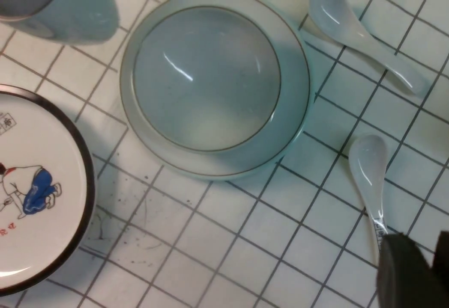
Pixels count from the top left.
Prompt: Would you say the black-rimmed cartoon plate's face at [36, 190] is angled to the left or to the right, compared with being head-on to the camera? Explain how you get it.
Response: Normal (right, down, forward): [-0.11, -0.08, -0.99]
Result: left

